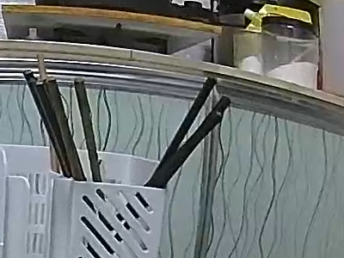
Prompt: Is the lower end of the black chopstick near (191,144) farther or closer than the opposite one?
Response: farther

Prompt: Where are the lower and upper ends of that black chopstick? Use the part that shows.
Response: (150,189) and (231,100)

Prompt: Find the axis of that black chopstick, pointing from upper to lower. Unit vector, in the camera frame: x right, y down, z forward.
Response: (-0.64, 0.74, 0.22)

